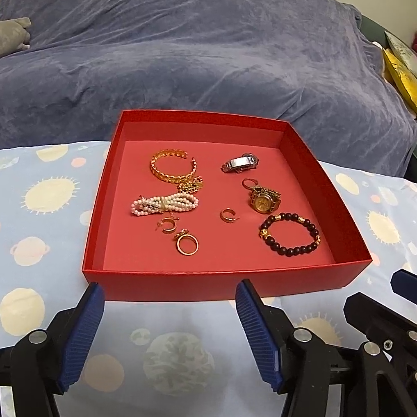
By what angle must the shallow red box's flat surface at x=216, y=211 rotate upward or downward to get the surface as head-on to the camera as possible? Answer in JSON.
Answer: {"turn": "down", "degrees": 43}
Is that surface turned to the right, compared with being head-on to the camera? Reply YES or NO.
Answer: YES
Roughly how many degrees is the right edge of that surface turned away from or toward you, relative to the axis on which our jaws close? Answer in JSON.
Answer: {"direction": "away", "degrees": 2}
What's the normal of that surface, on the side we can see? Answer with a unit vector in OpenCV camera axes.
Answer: x=0.15, y=-0.68, z=-0.72
